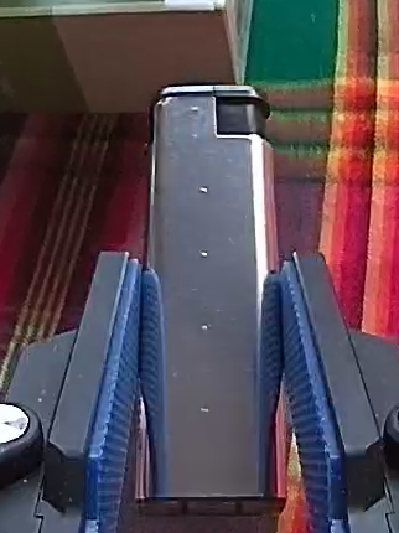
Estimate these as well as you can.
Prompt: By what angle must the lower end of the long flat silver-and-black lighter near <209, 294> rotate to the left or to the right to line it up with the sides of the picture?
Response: Turn it right by 1 deg

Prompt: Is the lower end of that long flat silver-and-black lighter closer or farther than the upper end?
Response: Closer

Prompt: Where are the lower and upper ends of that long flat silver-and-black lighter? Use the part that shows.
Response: <205, 502> and <213, 85>

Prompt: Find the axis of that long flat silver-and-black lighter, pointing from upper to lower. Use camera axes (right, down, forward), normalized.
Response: (-0.02, 0.91, -0.41)

